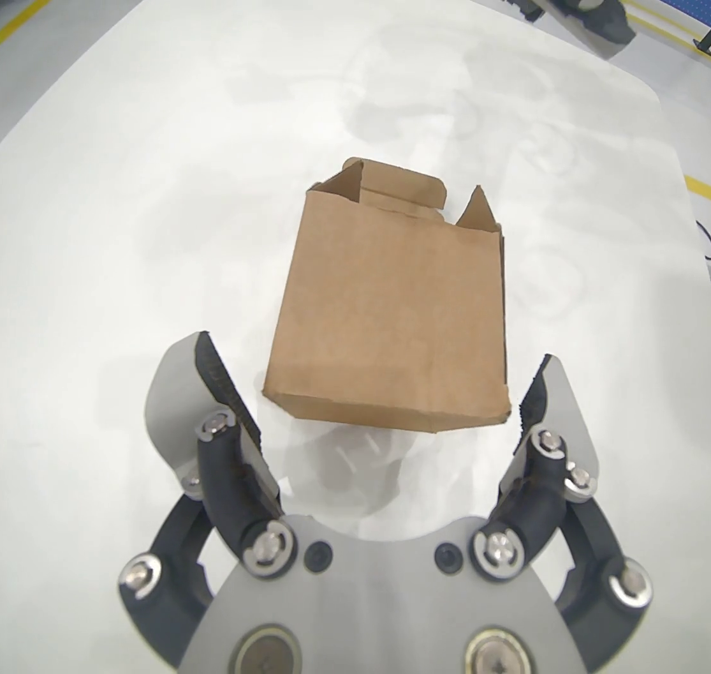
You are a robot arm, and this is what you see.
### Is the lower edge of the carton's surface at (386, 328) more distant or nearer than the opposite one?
Nearer.

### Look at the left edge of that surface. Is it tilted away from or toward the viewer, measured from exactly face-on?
Toward the viewer.

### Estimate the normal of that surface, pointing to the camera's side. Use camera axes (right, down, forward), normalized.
(0.10, -0.35, -0.93)

